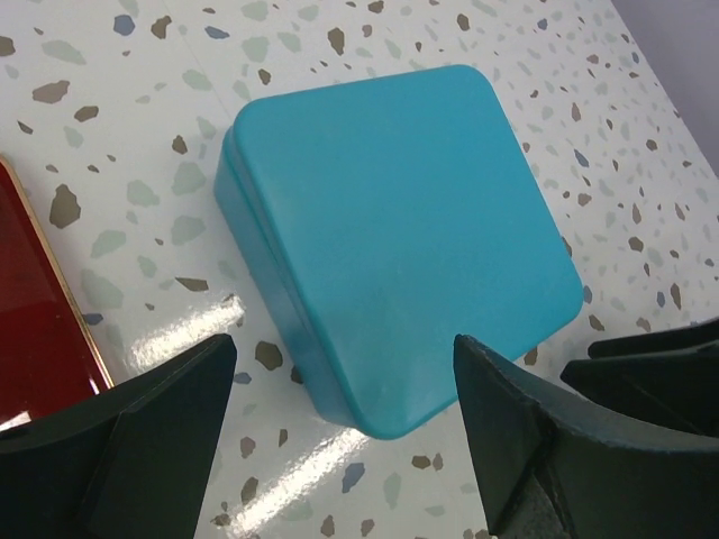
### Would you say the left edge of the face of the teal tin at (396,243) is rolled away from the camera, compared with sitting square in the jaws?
nope

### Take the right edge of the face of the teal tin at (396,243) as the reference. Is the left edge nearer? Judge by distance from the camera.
yep

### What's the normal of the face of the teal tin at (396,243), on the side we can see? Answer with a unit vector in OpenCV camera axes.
[0.41, -0.19, -0.89]

